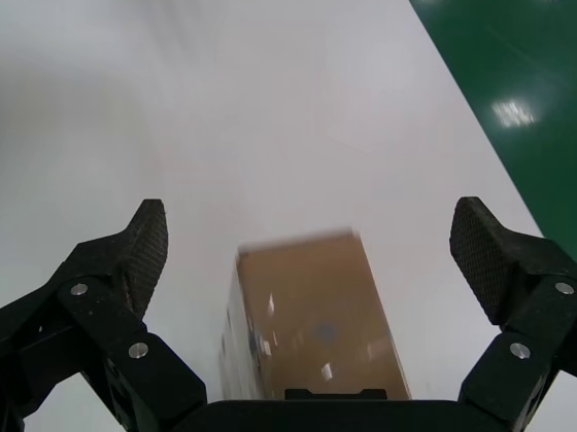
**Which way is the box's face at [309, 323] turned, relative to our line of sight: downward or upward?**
upward

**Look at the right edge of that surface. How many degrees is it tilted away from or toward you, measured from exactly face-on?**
8° away from me

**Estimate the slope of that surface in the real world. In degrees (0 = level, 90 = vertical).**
1°

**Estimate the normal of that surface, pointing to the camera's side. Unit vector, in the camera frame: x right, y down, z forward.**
[0.10, -0.42, -0.90]

